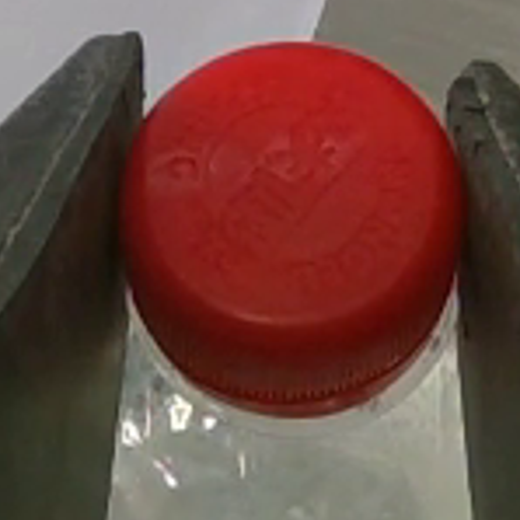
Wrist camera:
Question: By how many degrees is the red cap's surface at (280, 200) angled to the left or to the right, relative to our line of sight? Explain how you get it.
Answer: Normal (right, down, forward): [-0.09, -0.37, -0.92]
Result: To the left by 5°.

